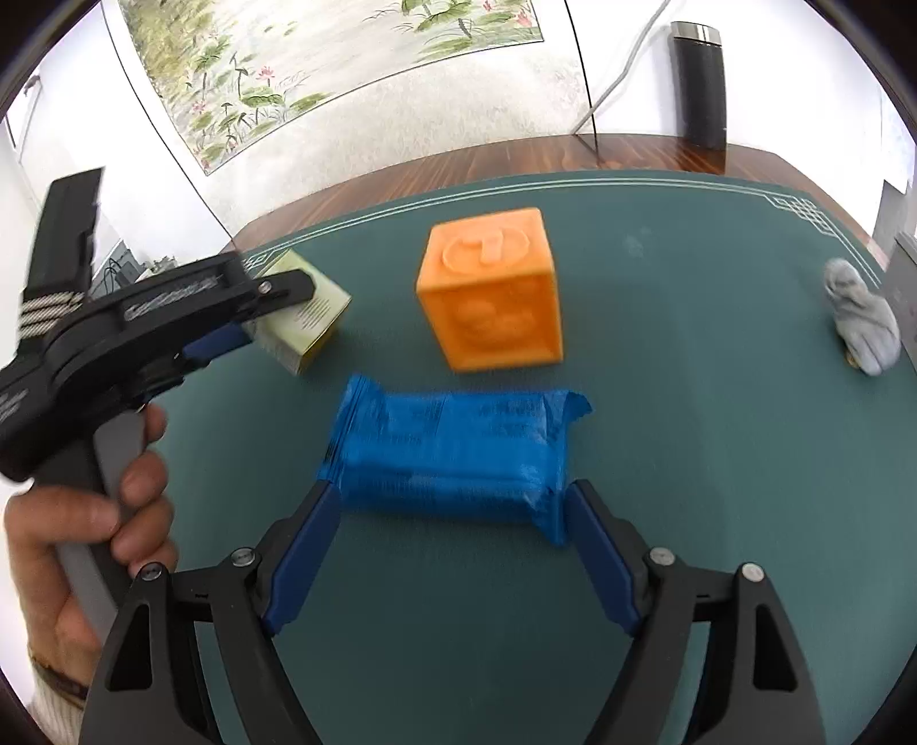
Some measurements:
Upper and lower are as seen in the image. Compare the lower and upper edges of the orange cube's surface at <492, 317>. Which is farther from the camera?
lower
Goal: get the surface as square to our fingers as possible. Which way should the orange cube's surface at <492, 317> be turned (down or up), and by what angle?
turn it up by 39 degrees
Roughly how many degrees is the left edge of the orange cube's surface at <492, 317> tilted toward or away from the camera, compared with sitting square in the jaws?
away by 5 degrees
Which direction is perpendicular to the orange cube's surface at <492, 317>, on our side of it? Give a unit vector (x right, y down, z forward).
x=-0.07, y=0.77, z=-0.63
